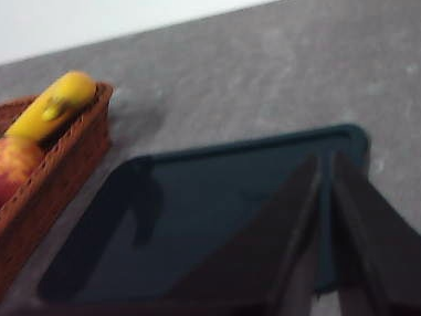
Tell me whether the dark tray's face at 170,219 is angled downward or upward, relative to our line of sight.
Up
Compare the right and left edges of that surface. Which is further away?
Left
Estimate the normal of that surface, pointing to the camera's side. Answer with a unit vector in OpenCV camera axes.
[-0.41, -0.72, -0.56]
